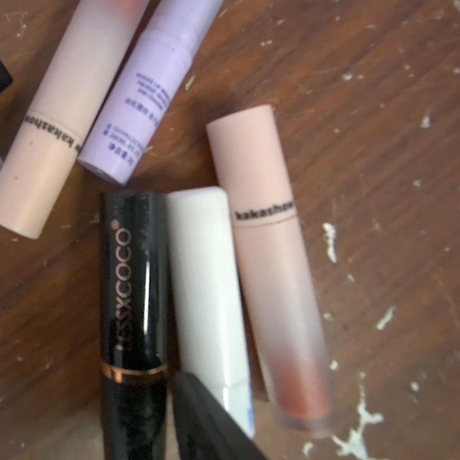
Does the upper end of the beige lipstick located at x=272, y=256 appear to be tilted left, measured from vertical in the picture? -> Yes.
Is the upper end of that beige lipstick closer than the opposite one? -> Yes.
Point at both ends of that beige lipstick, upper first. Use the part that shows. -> x=241, y=110 and x=308, y=435
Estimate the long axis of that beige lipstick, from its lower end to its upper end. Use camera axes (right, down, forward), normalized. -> [-0.18, -0.95, -0.24]
